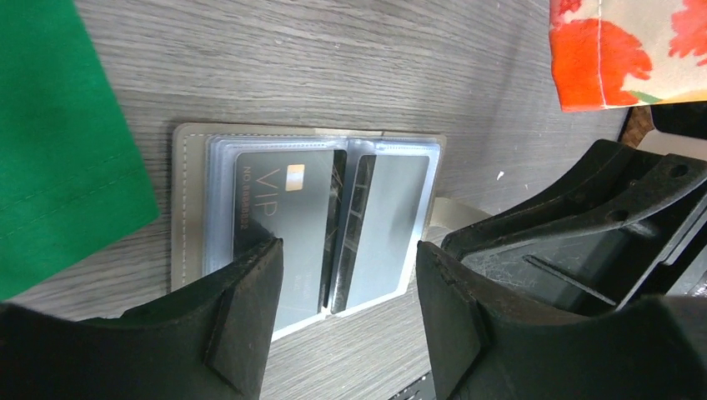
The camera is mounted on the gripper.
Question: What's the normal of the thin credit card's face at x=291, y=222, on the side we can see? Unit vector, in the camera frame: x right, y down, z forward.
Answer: [0.66, 0.31, -0.69]

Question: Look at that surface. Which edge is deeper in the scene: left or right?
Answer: Right.

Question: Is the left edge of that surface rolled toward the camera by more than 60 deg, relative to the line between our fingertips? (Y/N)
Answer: N

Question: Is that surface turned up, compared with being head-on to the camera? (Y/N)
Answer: N

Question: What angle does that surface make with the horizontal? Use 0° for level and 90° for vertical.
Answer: 1 deg.

